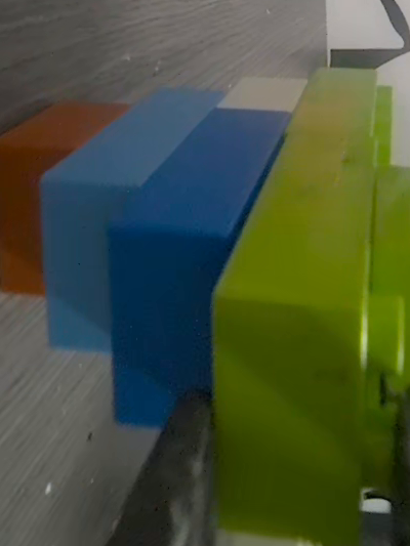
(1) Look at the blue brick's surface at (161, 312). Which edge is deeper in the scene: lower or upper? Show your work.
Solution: Normal (right, down, forward): x=-0.31, y=0.34, z=-0.89
Result: lower
